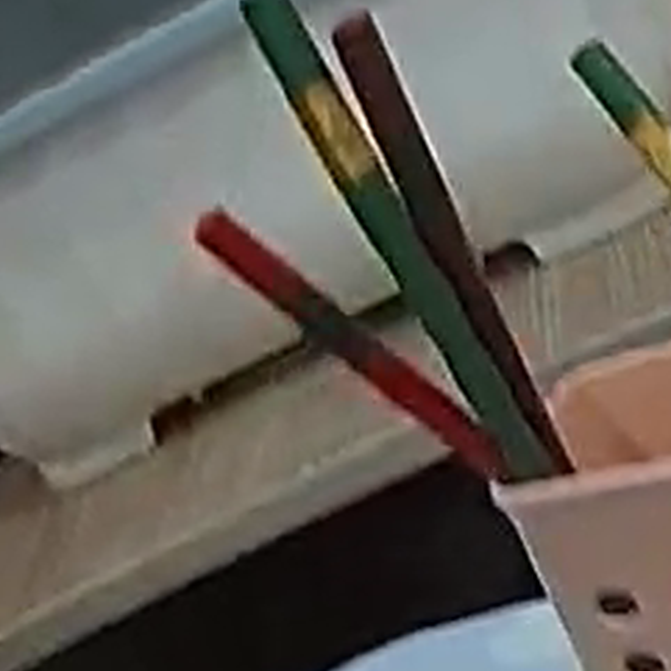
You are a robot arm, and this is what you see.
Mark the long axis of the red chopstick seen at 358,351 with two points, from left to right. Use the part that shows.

197,217 and 521,484

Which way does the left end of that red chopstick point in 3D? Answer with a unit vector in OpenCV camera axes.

[-0.76, -0.61, -0.25]

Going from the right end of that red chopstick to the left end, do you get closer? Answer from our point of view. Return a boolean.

True

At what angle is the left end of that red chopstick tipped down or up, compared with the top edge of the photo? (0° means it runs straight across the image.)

Up by 40 deg.

